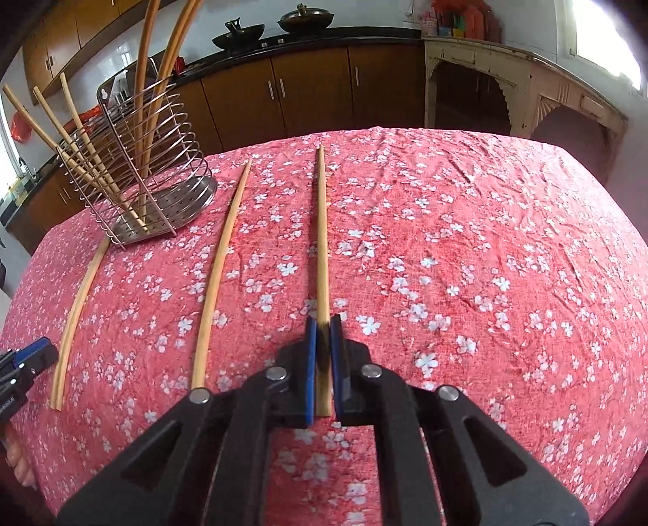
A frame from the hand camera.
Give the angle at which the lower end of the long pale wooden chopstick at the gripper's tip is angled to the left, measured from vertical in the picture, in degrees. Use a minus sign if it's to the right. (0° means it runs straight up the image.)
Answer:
-1
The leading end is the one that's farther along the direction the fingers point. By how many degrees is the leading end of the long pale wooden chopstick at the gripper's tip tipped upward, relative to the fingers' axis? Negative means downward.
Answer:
36
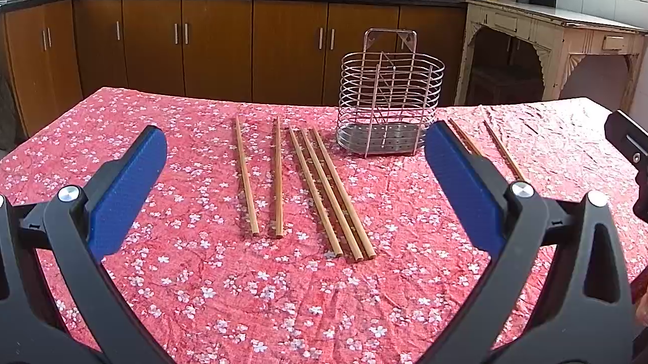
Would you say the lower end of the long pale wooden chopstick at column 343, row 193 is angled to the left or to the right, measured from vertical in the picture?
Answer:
To the right
